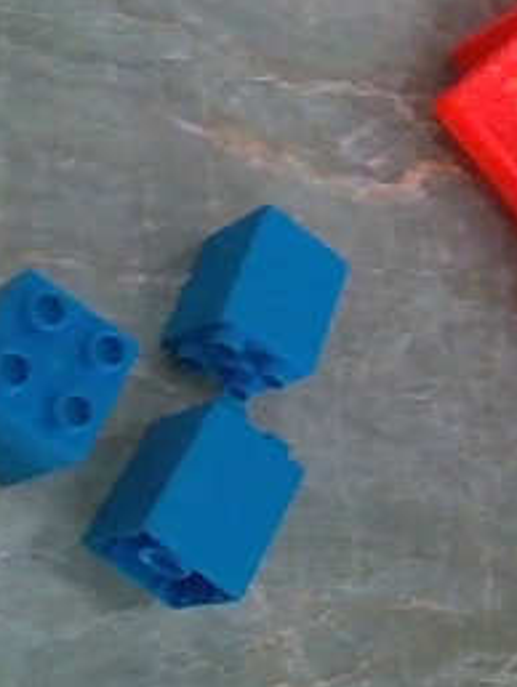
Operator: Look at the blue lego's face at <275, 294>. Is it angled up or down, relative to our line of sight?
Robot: Up.
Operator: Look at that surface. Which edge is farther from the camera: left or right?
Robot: Right.
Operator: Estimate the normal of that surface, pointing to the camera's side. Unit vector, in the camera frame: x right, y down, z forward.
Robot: (0.56, -0.23, -0.79)
